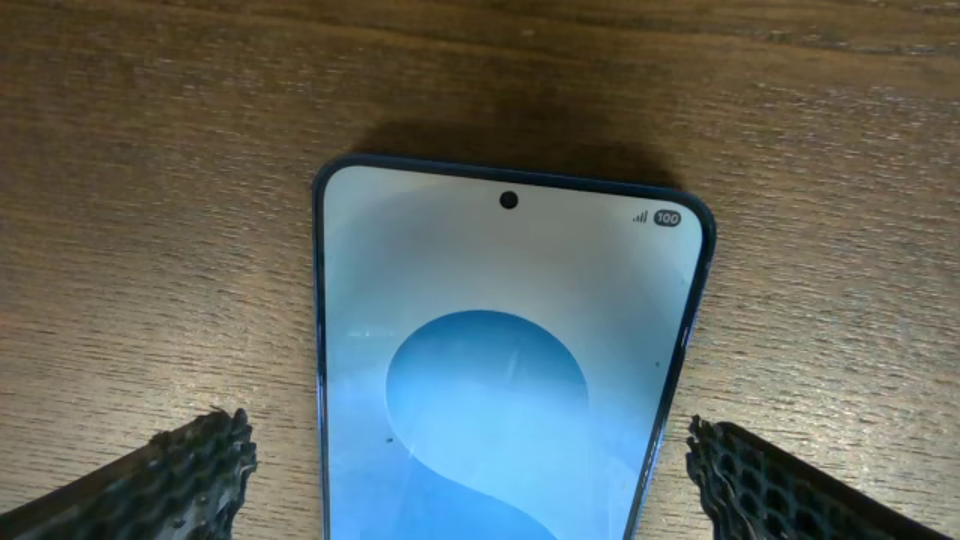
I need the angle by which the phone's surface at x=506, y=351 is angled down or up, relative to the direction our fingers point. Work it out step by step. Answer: Normal (right, down, forward): x=-0.11, y=0.33, z=-0.94
Fingers: x=0.00, y=-0.44, z=0.90
Result: up by 6°
